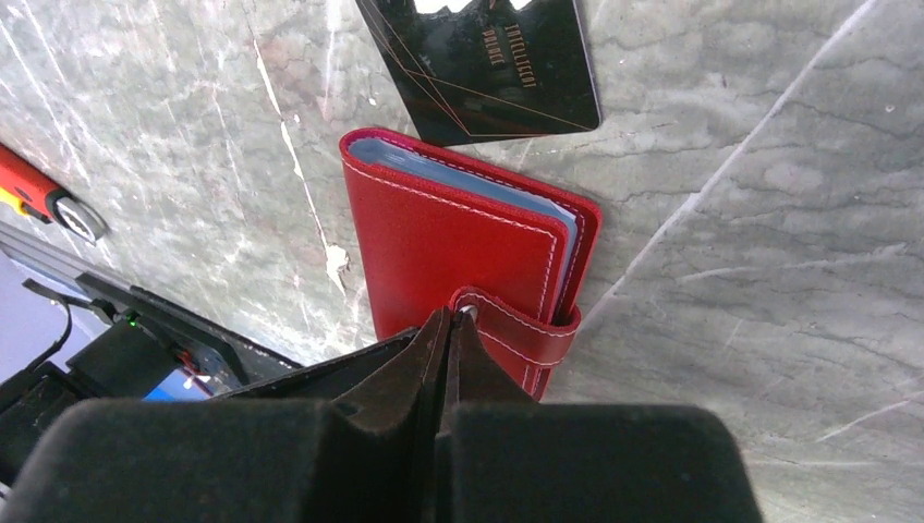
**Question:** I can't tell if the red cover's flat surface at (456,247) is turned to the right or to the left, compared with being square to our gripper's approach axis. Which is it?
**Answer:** To the left

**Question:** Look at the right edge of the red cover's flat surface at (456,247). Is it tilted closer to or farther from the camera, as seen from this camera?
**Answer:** Closer to the camera

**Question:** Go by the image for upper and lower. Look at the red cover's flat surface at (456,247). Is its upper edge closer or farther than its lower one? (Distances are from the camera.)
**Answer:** Closer

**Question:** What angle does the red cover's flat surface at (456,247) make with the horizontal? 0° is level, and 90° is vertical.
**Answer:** 1°

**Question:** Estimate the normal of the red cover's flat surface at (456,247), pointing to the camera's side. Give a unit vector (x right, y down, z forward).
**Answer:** x=-0.46, y=0.64, z=-0.62

